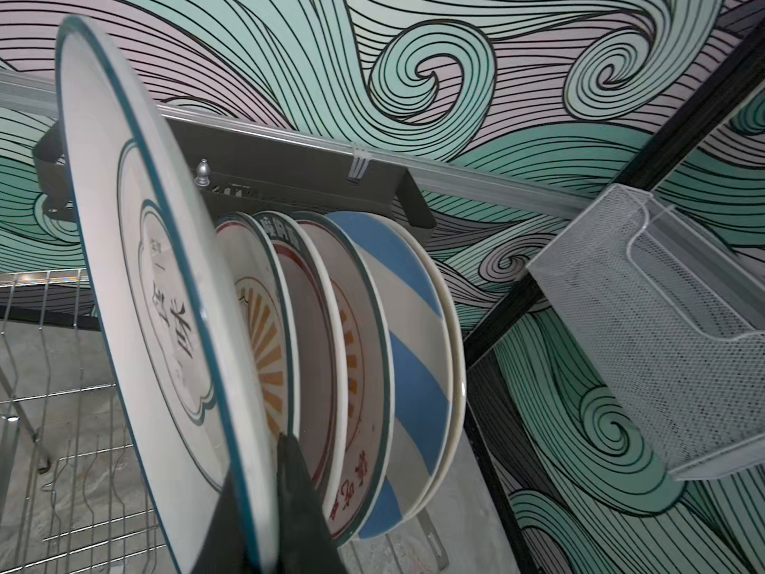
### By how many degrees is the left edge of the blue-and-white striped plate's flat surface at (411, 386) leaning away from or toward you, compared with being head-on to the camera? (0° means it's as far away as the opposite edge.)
Away by 28 degrees.

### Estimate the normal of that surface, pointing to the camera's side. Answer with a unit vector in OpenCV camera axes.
(-0.53, -0.10, -0.84)

